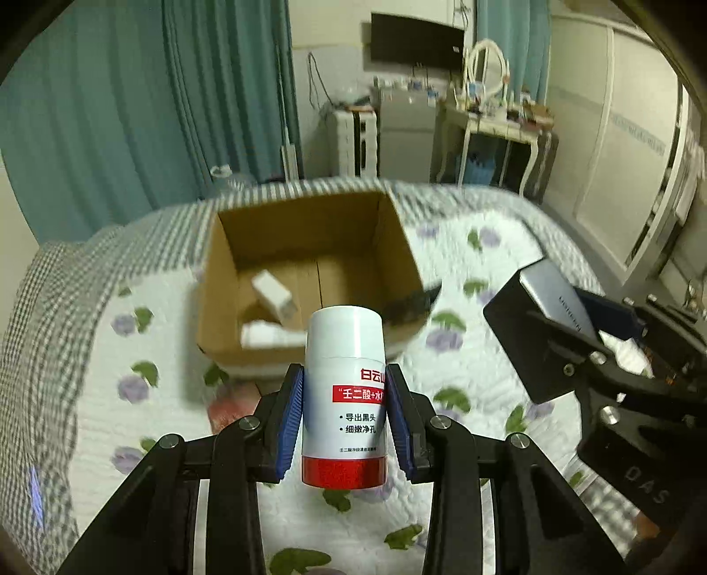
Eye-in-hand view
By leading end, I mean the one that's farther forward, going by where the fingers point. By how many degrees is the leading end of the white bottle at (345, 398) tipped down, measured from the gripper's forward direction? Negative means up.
-47
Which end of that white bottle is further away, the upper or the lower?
the upper end
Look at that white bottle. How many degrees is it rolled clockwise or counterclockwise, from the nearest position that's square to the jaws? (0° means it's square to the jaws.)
2° clockwise
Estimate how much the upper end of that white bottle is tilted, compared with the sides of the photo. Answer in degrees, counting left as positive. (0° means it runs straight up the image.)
-1
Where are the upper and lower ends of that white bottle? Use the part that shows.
(346, 306) and (343, 489)
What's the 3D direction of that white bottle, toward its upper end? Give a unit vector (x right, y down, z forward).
x=0.00, y=-0.86, z=0.51
